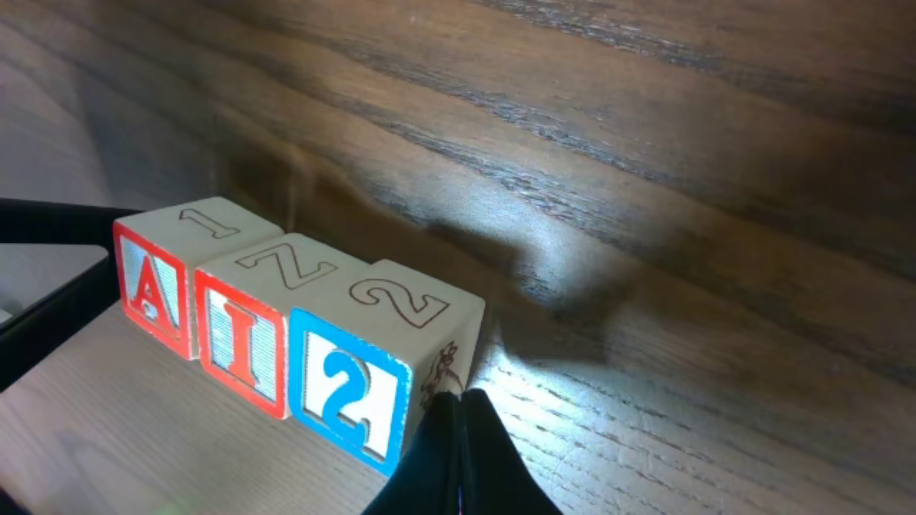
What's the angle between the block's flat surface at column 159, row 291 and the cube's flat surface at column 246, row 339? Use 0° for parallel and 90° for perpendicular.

2 deg

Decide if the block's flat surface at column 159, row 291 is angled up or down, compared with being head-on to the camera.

Down

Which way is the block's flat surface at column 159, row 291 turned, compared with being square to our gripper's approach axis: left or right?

Left

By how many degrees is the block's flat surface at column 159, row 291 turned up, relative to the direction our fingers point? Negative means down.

7

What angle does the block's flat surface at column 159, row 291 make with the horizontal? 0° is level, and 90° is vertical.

3 deg

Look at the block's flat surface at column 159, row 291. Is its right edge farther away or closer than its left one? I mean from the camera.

Closer

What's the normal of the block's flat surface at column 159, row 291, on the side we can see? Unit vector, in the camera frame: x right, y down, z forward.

(-0.49, 0.26, -0.83)

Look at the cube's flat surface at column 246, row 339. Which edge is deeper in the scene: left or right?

Left

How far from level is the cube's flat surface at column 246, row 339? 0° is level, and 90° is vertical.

1 deg

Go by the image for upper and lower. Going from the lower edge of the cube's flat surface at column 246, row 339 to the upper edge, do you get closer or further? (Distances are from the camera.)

Closer

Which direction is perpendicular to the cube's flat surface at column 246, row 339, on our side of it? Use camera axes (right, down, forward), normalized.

(-0.48, 0.29, -0.83)

